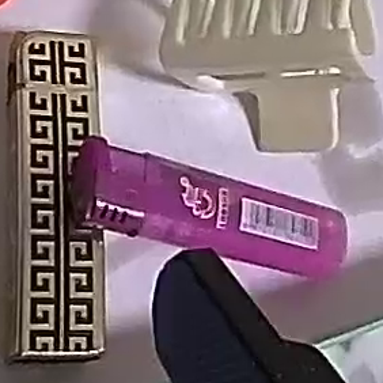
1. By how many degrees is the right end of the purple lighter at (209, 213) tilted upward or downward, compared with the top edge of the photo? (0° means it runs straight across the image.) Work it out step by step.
Ends: right (345, 251); left (71, 174)
Result: down by 16°
